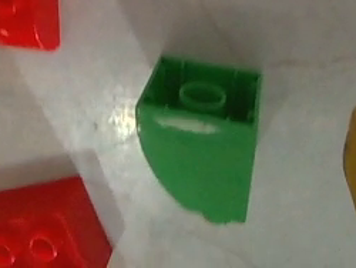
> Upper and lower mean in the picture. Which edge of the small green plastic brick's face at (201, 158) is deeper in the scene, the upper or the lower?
lower
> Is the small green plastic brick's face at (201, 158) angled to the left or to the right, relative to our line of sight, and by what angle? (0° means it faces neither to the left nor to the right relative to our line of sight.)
left by 10 degrees
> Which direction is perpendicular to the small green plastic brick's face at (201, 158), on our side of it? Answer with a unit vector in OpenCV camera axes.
(-0.18, 0.53, -0.83)
